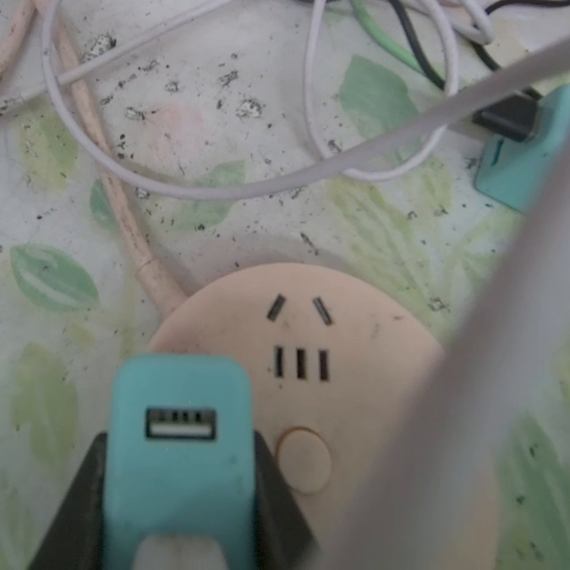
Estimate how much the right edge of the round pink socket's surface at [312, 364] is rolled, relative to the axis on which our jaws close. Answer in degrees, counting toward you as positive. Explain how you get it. Normal (right, down, forward): (0.25, -0.16, -0.96)
Line between the fingertips: (0.97, -0.02, 0.25)
Result: 0
